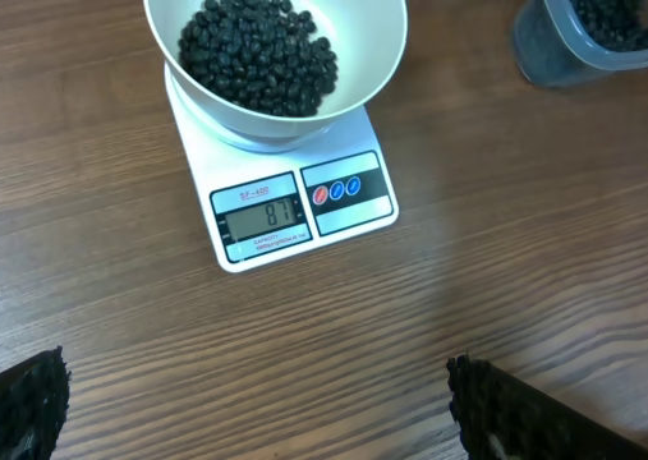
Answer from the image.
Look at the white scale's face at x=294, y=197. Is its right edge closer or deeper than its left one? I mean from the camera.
deeper

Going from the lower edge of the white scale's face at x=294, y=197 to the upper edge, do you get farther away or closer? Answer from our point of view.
farther away

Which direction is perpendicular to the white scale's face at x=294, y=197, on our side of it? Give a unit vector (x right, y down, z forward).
x=0.33, y=-0.11, z=-0.94

